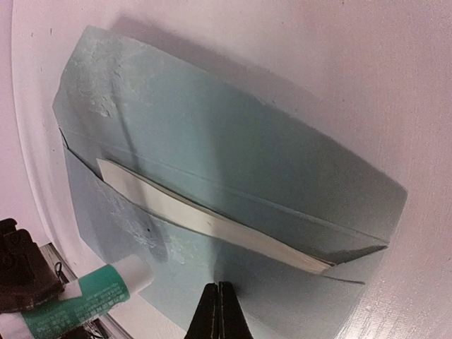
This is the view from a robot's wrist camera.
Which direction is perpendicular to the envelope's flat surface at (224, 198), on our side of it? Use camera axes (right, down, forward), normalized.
[-0.58, 0.28, -0.76]
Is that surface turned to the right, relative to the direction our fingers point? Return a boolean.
False
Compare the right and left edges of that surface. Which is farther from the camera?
Left.
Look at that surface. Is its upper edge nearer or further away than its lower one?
Nearer.
